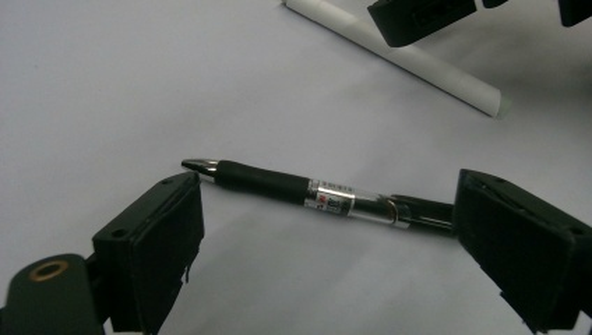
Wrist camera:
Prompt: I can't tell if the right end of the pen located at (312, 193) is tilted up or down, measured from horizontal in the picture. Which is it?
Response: down

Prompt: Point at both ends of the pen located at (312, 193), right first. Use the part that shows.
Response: (452, 223) and (181, 165)

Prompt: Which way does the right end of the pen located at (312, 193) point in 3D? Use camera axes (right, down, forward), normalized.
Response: (0.98, 0.21, -0.02)

